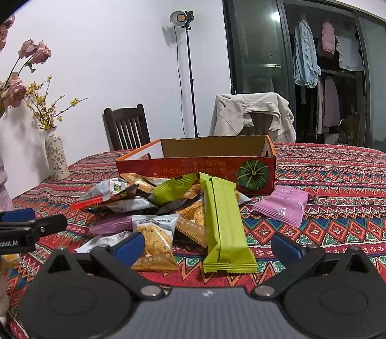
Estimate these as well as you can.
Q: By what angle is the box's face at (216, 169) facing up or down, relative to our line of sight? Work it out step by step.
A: Normal (right, down, forward): (-0.28, 0.36, -0.89)
Result: 21° down
